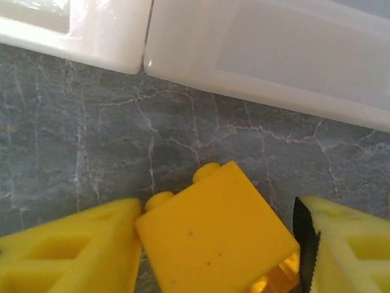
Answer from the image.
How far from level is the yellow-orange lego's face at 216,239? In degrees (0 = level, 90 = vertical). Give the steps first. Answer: Normal (right, down, forward): [-0.26, -0.53, -0.81]
Up: [0.13, 0.06, -0.99]
Result: 43 deg
